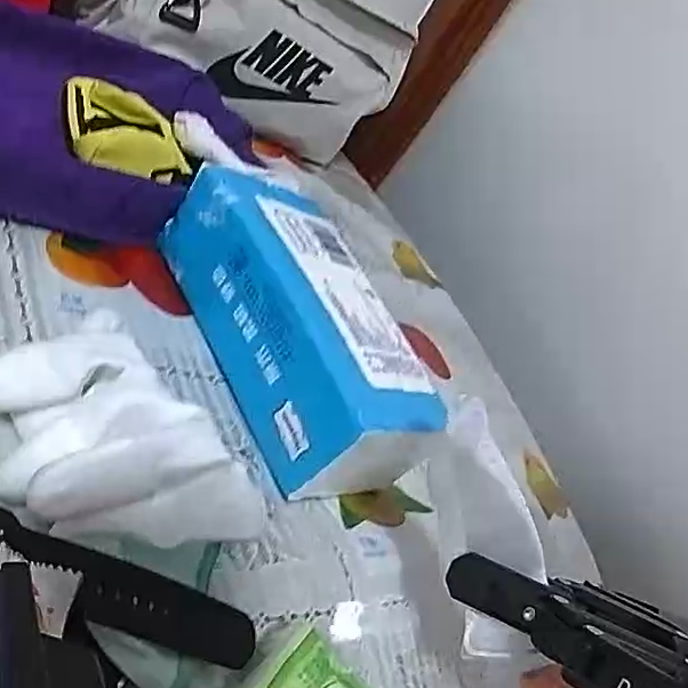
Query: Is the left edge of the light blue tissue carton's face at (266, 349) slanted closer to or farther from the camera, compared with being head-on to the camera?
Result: farther
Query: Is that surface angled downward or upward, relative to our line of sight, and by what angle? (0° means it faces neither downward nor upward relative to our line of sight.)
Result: 2° up
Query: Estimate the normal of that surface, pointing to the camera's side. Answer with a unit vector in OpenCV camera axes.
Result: x=-0.61, y=-0.03, z=-0.79
